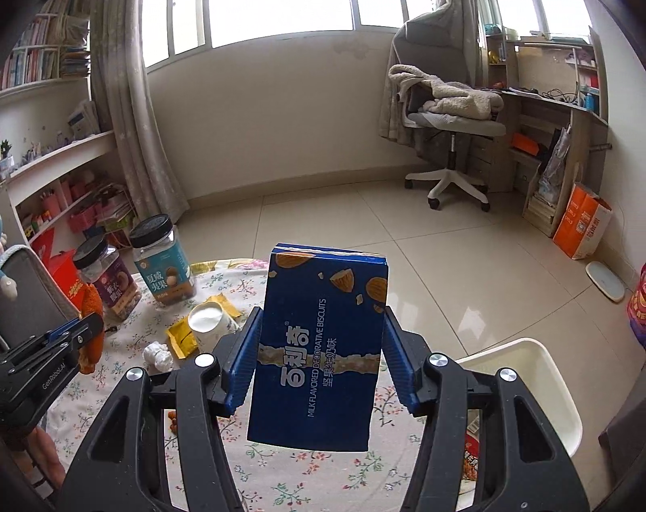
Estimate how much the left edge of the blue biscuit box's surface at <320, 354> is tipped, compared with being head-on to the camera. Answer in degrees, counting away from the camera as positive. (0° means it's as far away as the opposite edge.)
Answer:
1
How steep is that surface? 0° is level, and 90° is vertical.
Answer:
39 degrees
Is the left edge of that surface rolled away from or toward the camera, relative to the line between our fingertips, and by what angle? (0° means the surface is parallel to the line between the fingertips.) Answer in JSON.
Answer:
{"direction": "away", "degrees": 1}
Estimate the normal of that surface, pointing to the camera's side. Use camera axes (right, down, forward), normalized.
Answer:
(-0.01, -0.27, -0.96)
